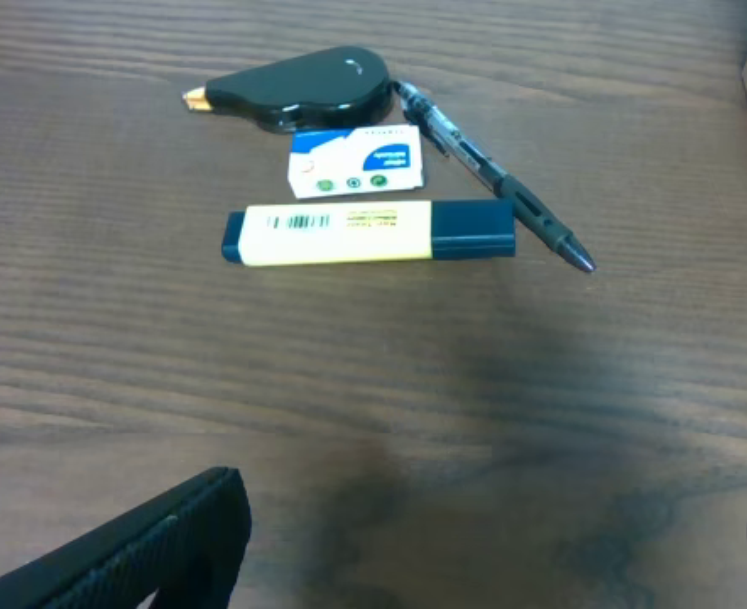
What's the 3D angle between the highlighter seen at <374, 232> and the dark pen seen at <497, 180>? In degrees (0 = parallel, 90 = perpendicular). 51 degrees
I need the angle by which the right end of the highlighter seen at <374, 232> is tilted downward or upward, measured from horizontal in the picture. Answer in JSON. {"direction": "up", "degrees": 1}
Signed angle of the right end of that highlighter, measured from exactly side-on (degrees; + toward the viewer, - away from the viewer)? 12
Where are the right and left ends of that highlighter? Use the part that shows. <514, 230> and <220, 235>
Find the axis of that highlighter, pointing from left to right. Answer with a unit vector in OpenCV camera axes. x=0.98, y=-0.02, z=-0.20
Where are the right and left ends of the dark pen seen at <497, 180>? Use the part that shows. <595, 268> and <392, 86>
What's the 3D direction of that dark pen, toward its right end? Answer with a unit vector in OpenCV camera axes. x=0.55, y=0.66, z=-0.50
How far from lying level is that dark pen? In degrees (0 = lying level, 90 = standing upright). 0 degrees
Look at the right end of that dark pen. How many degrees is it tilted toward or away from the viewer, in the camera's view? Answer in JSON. {"direction": "toward", "degrees": 32}
